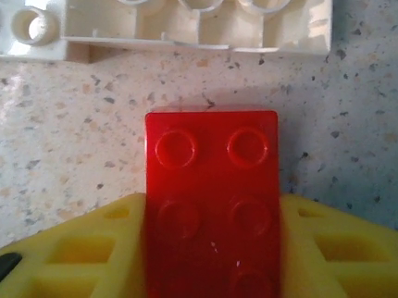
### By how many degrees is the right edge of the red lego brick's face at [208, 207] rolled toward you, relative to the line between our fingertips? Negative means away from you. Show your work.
Normal (right, down, forward): [0.00, 0.12, -0.99]
Line between the fingertips: [1.00, -0.01, -0.04]
Result: -2

